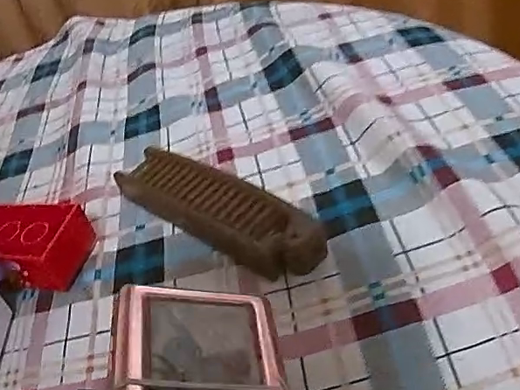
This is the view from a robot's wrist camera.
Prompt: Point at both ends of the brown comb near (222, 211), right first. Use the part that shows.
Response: (321, 264) and (121, 160)

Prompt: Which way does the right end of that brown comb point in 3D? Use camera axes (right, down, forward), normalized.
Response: (0.70, 0.32, -0.63)

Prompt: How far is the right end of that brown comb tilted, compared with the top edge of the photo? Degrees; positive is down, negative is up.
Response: 27

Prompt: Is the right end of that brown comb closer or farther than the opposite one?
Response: closer

